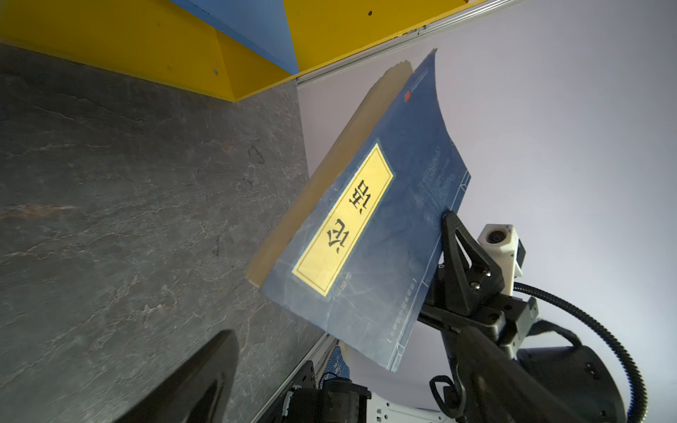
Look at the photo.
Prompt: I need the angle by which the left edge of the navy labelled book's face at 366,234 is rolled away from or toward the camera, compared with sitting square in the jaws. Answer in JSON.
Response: {"direction": "toward", "degrees": 37}

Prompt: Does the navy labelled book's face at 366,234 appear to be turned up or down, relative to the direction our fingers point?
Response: Up.

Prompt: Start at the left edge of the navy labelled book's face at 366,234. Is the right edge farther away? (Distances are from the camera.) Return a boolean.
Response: True

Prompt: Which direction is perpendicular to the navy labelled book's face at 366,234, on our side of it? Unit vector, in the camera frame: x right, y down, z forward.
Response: [0.60, 0.04, -0.80]

